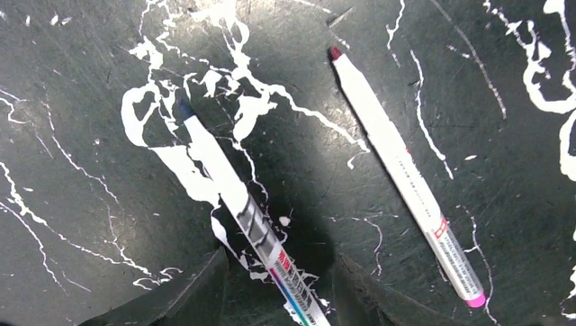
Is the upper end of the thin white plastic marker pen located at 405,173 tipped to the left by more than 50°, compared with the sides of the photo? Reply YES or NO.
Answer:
NO
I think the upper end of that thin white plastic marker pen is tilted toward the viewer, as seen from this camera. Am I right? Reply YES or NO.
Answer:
YES
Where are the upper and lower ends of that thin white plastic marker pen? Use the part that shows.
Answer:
333,46 and 478,307
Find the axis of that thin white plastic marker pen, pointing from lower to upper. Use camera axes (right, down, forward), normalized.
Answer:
[-0.56, -0.79, -0.25]
